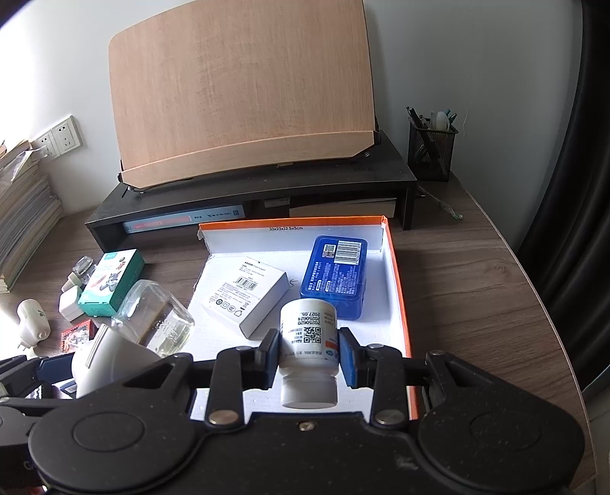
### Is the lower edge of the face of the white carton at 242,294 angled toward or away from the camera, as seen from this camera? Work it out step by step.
Normal (right, down, forward): x=-0.13, y=-0.74, z=-0.66
Result: Toward

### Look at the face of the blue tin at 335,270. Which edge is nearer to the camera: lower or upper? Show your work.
Normal (right, down, forward): x=-0.11, y=-0.75, z=-0.65
Result: Lower

